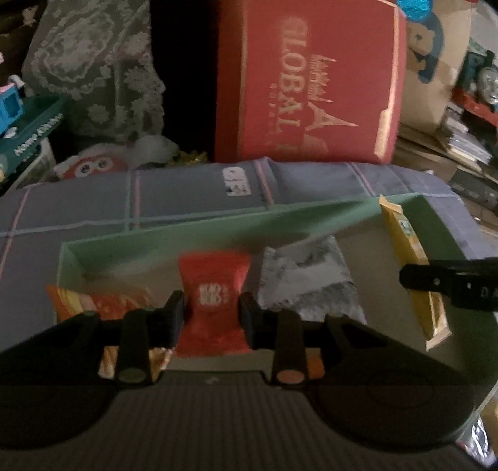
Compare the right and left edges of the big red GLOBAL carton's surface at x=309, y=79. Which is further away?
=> the right edge
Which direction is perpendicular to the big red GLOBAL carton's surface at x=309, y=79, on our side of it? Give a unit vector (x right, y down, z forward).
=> (0.09, 0.54, -0.84)
